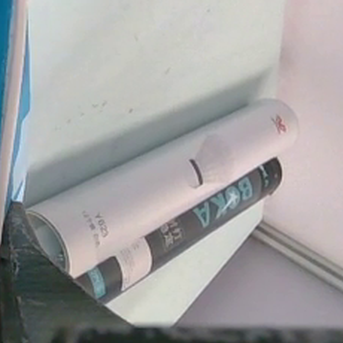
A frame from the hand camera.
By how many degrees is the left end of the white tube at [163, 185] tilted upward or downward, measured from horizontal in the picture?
Down by 28 deg
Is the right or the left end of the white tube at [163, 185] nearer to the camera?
Left
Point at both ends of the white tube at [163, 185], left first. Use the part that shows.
[44, 249] and [294, 114]
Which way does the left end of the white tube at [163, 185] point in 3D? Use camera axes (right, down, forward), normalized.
[-0.55, 0.30, -0.78]
